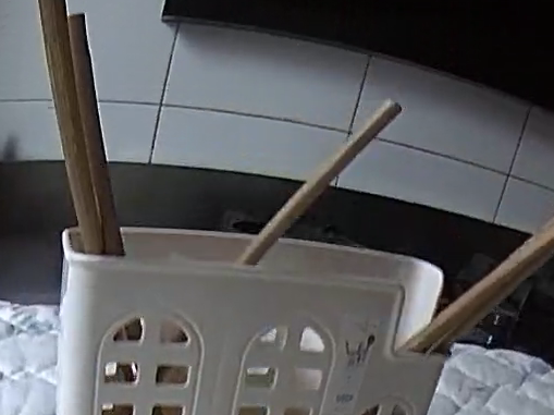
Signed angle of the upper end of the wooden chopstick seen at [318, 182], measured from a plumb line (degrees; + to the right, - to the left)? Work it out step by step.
Ends: upper [398, 103]; lower [242, 266]
Axis, lower to upper (right, down, forward): (0.63, -0.75, -0.19)
Up: (0.19, -0.97, -0.13)
Result: 29
